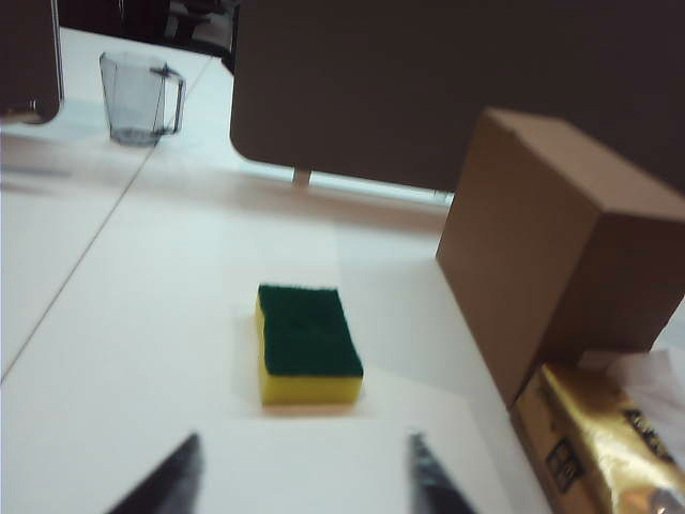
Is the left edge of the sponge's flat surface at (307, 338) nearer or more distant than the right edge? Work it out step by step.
Normal (right, down, forward): x=0.21, y=-0.84, z=-0.51
Result: nearer
